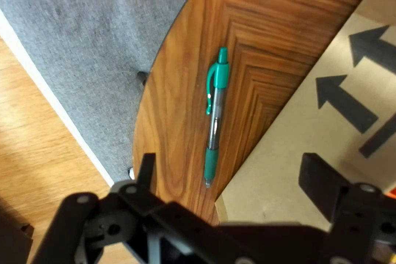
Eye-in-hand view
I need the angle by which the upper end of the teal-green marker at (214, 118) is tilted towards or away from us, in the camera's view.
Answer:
towards by 37 deg
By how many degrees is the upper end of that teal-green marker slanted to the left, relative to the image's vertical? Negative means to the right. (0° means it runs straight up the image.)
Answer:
-4
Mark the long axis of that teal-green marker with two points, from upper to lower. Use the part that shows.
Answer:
(220, 47) and (209, 187)
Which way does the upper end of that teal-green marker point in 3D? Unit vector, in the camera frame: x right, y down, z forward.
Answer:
x=0.02, y=-0.80, z=-0.61
